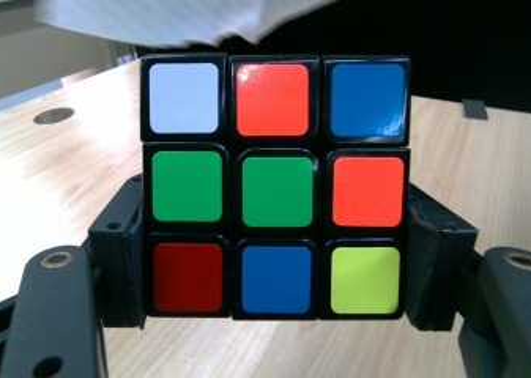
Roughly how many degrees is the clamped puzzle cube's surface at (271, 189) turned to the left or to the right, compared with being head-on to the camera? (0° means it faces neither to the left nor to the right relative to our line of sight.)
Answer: 4° to the right
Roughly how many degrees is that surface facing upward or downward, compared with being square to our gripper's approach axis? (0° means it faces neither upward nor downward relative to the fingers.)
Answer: 12° upward
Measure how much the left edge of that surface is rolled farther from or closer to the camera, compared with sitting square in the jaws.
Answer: 3° farther from the camera
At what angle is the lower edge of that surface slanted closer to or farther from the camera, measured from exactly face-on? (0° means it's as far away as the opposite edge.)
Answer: 6° farther from the camera
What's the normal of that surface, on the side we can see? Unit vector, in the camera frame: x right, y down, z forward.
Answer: [0.06, 0.10, -0.99]
